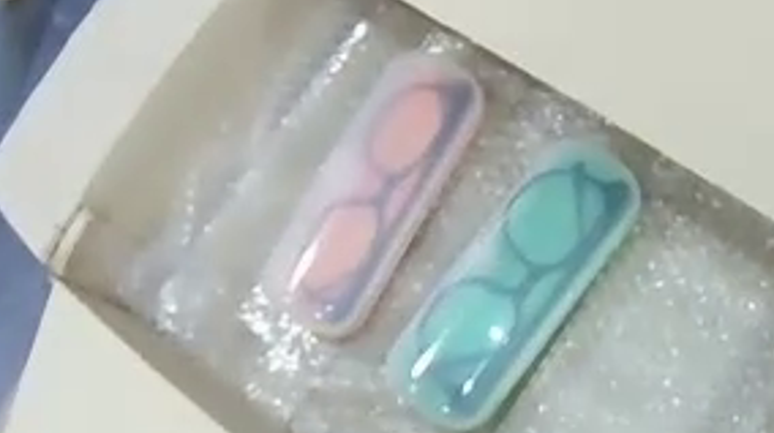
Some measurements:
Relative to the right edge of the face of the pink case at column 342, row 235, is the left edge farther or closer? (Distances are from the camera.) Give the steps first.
Normal (right, down, forward): x=-0.37, y=-0.31, z=-0.87
Result: Farther
